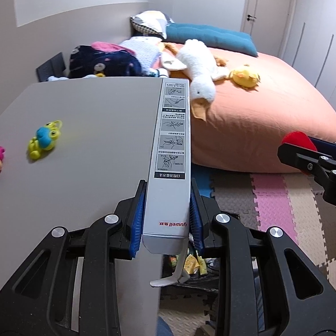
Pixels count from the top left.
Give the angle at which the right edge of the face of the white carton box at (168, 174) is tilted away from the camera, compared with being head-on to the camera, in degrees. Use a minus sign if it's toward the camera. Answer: -1
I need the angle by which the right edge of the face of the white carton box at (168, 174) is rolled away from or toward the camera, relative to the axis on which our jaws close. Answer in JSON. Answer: {"direction": "toward", "degrees": 2}
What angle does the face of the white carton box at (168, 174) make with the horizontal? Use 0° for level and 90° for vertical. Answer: 11 degrees.
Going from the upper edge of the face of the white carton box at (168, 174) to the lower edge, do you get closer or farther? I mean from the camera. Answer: Closer.
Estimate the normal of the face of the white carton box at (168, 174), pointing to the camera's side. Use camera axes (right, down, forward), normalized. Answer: [-0.01, -0.45, -0.89]
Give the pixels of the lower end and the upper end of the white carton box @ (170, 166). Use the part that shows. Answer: (164, 254) and (175, 78)
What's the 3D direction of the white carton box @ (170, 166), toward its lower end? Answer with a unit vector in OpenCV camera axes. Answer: [-0.06, 0.89, -0.44]
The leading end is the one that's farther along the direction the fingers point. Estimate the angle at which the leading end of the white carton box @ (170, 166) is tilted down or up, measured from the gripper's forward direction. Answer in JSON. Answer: {"direction": "up", "degrees": 41}
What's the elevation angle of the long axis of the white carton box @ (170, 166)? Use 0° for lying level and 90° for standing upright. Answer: 10 degrees.
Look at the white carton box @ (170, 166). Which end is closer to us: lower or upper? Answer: Lower.
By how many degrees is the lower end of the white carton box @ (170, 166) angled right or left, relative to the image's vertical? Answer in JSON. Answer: {"direction": "left", "degrees": 4}
